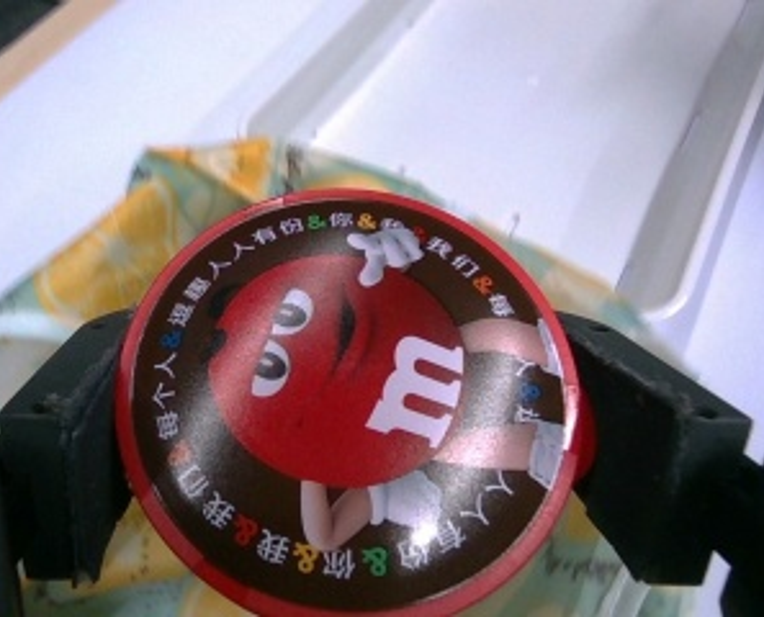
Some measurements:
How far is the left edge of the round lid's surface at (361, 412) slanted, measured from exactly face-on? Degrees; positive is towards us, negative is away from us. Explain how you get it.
Normal (right, down, forward): (0.13, -0.33, -0.93)
Result: 5
